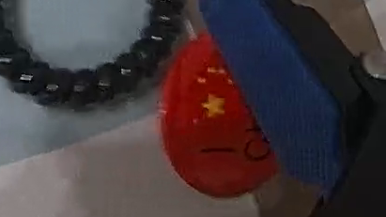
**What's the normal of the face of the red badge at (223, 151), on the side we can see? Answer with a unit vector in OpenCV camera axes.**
[0.34, 0.25, -0.91]

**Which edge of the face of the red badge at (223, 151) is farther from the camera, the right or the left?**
Right

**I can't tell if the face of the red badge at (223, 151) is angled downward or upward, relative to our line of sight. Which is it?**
Down

